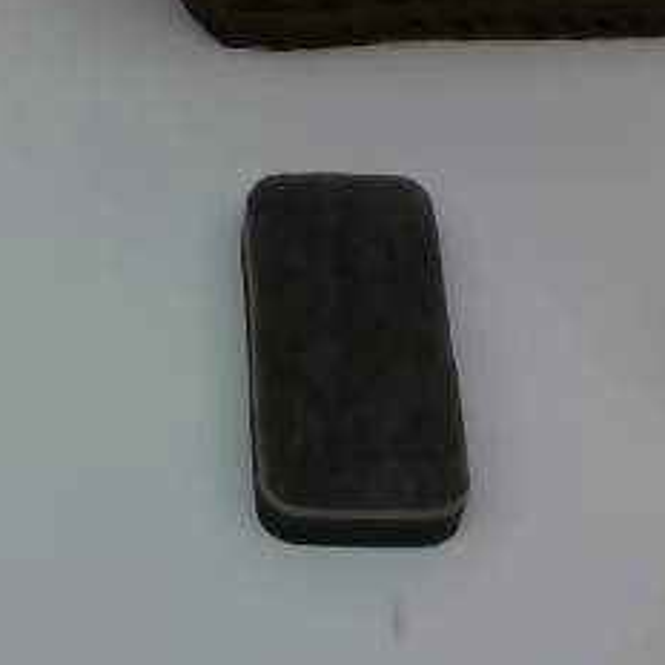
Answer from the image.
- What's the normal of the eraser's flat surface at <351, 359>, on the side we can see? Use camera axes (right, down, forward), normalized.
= (0.11, -0.62, -0.78)
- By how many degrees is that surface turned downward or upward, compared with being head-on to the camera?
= 38° up
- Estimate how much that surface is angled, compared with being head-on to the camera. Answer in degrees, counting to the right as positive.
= 8
